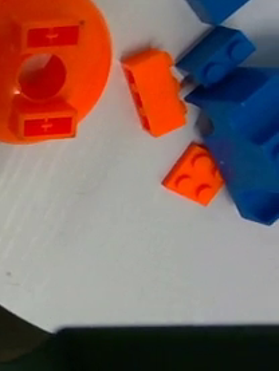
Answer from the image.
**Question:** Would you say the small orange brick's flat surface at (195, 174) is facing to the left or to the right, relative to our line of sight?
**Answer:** right

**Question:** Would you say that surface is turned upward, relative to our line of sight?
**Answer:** no

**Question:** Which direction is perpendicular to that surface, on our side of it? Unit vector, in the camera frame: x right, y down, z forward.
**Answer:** [0.37, 0.39, -0.84]

